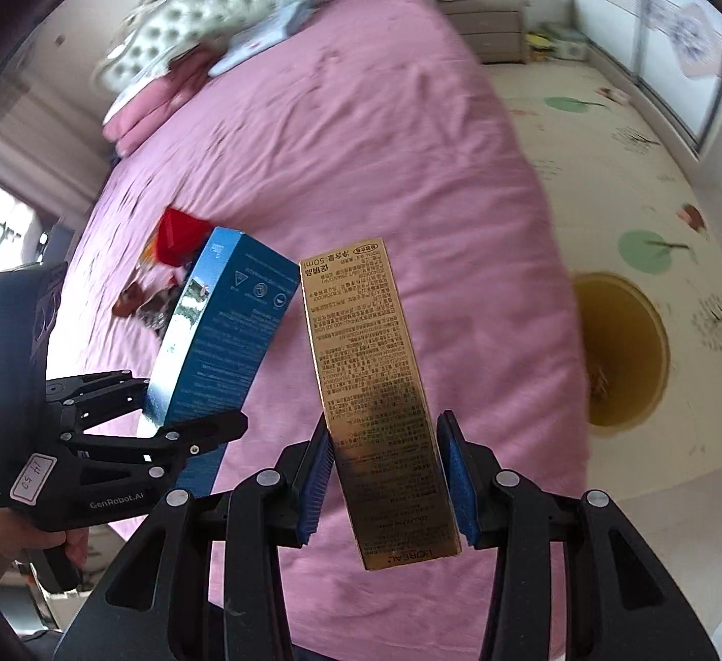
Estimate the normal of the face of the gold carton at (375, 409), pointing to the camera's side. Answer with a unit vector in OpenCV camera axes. [-0.18, -0.24, -0.95]
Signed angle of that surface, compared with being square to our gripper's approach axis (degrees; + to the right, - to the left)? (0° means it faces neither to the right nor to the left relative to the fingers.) -7
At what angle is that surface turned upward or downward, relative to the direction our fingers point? 27 degrees up
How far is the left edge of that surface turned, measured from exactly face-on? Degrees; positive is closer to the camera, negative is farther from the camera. -8
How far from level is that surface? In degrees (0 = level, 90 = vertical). 13 degrees
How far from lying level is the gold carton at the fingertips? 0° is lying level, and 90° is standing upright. 6 degrees
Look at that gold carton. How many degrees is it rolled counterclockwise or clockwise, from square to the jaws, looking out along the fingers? 15 degrees CCW
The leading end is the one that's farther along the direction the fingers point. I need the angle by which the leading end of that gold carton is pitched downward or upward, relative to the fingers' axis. 62 degrees up
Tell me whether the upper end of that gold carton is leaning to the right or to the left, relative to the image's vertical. Left
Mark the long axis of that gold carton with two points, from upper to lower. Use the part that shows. (339, 245) and (414, 565)
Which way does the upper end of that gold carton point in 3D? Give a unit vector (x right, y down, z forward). [-0.21, -0.94, 0.28]
